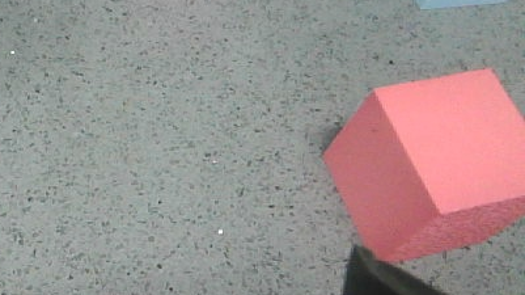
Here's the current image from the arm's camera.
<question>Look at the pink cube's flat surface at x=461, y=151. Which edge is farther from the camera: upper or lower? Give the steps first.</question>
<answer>Normal (right, down, forward): x=0.27, y=-0.51, z=-0.82
Result: The upper edge</answer>
